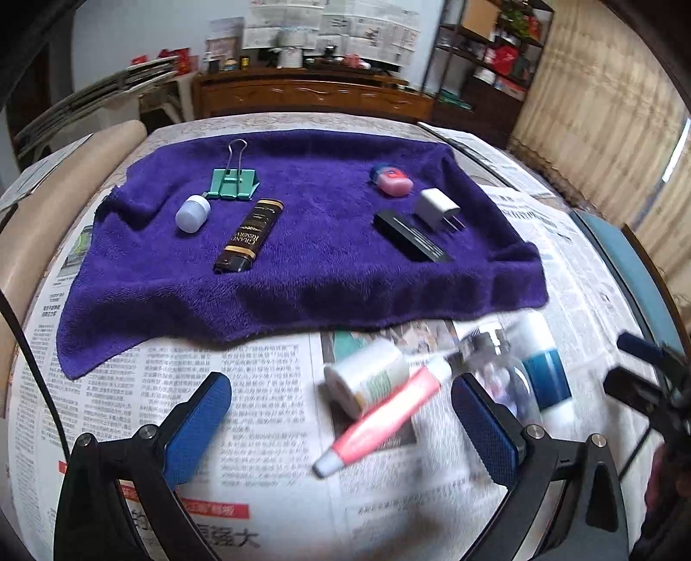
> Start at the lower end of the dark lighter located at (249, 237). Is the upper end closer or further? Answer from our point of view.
Further
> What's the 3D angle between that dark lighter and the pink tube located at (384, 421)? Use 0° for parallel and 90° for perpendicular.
40 deg
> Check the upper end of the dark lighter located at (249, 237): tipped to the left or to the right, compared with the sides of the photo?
To the right
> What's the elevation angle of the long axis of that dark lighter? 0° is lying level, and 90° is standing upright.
1 deg
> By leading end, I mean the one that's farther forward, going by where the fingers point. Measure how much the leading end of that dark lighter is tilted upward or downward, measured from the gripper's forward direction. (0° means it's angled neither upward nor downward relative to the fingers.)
38 deg upward
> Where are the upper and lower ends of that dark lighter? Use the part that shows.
(276, 197) and (224, 278)
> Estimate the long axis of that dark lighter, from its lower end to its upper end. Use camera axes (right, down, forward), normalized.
[0.19, -0.74, 0.65]
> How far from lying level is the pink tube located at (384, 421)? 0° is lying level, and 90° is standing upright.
0 deg
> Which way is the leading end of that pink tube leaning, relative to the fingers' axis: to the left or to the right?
To the right
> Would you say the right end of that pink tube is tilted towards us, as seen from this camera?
No
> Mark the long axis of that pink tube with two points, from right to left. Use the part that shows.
(447, 361) and (315, 473)
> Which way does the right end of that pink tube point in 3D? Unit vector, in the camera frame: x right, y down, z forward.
[0.77, -0.42, 0.48]
